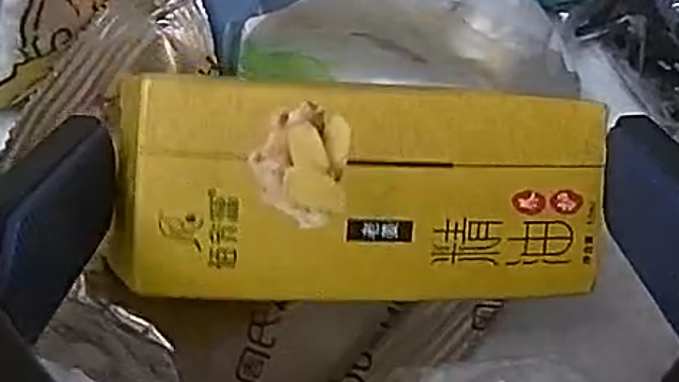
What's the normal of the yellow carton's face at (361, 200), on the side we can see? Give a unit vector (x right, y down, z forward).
[0.19, 0.01, -0.98]
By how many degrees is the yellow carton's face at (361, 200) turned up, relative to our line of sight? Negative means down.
-1
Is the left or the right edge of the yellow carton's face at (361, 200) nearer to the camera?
the left edge
